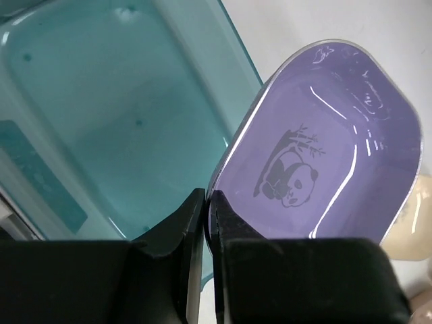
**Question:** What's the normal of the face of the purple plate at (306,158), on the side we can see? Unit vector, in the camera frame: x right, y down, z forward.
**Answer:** (0.28, 0.15, -0.95)

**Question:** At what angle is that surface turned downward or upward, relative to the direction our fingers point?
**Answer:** Up by 41 degrees.

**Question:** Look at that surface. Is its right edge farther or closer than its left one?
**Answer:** Farther.

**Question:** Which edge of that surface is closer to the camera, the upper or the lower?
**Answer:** Upper.

